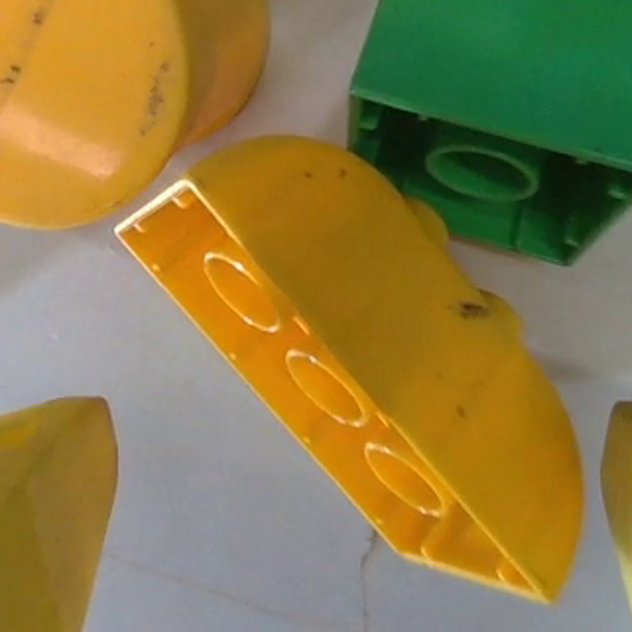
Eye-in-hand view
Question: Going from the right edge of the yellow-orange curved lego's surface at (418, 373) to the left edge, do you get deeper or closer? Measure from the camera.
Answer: closer

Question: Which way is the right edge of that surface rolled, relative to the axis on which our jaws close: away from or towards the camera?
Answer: away

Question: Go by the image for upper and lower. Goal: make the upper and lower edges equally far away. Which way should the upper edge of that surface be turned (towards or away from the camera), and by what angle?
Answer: turn it towards the camera by 6°

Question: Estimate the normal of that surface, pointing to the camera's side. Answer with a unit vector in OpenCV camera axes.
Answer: (0.52, -0.14, -0.84)

